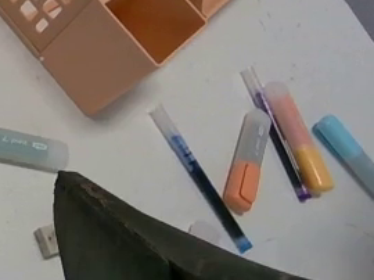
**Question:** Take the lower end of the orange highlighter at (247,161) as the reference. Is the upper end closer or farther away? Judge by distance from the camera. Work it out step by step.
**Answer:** Ends: upper (260,110); lower (235,212)
Axis, lower to upper (right, down, forward): (0.21, -0.69, 0.70)
Result: Farther away

